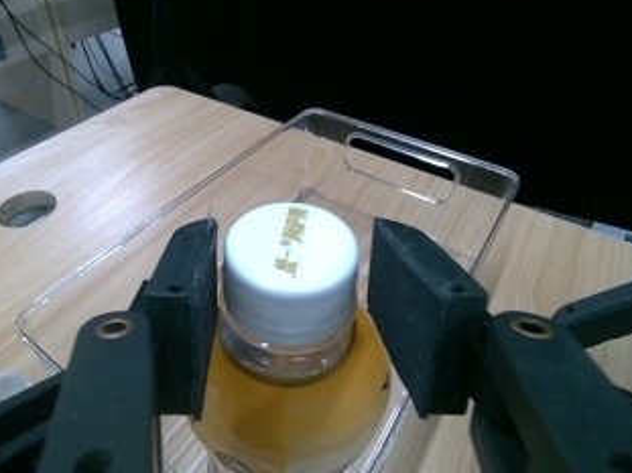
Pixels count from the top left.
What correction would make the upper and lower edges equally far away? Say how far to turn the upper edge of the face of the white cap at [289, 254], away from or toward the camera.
turn it toward the camera by 42 degrees

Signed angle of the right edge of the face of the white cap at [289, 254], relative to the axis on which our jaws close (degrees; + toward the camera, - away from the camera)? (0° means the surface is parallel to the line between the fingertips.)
0

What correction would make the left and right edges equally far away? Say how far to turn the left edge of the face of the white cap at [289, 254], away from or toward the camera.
turn it away from the camera by 5 degrees

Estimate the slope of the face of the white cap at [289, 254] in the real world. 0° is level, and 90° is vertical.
3 degrees

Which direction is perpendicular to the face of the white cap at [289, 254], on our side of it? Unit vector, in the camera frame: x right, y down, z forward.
[0.10, -0.70, -0.71]

